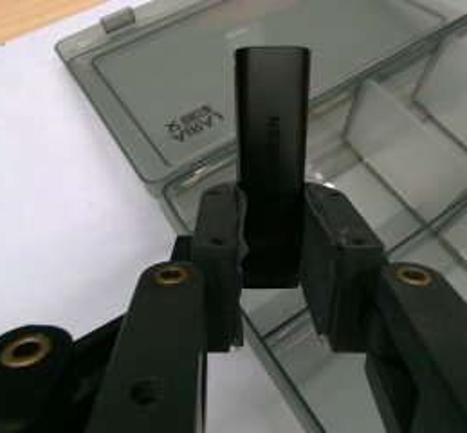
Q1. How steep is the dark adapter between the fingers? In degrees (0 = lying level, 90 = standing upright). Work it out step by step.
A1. Ends: upper [272, 47]; lower [274, 288]
Axis, lower to upper (right, down, forward): [-0.04, -0.95, -0.32]
Up: [-0.04, -0.45, -0.89]
Result: 46°

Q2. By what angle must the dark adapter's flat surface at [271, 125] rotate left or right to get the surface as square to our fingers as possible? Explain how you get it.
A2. Normal (right, down, forward): [-0.03, 0.35, -0.93]
Fingers: [0.03, -0.32, 0.95]
Result: 0°

